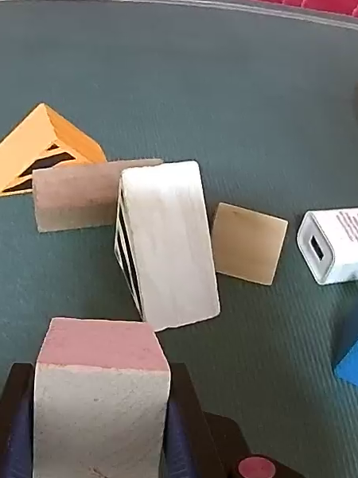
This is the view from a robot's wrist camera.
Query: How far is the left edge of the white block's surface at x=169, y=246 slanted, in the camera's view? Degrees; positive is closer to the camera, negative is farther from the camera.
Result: 21
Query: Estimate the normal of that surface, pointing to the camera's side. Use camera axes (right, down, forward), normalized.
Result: [0.38, -0.01, -0.92]
